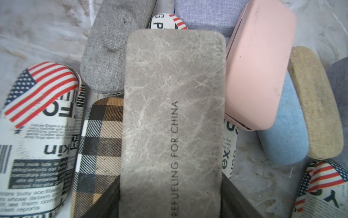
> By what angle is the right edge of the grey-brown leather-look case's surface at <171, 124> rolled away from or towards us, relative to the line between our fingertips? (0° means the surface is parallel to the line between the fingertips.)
away by 3°
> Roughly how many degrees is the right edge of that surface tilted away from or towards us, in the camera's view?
away by 2°
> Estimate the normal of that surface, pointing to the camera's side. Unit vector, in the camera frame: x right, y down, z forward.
(0.06, -0.07, -1.00)
